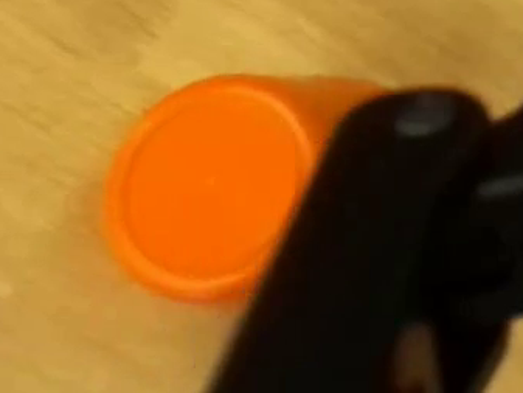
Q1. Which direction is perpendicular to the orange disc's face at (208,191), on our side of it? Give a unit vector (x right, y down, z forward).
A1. [-0.37, -0.08, -0.93]

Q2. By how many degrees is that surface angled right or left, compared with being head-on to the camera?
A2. Left by 24 degrees

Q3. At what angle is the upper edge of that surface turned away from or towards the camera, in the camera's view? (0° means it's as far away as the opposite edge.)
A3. Away by 5 degrees

